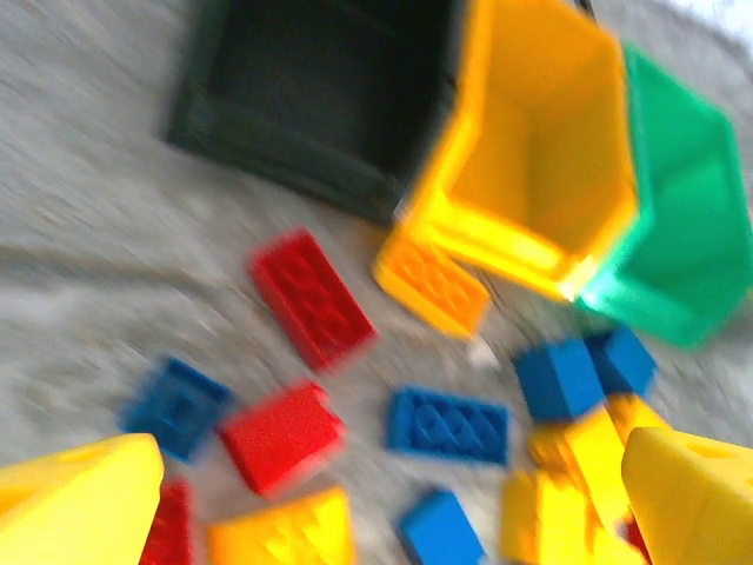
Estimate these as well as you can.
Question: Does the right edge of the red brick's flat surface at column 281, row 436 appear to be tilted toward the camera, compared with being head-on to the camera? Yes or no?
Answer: No.

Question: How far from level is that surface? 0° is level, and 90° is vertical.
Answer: 1 degree.

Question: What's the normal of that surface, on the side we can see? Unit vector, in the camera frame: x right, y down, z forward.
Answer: x=0.44, y=-0.28, z=-0.85

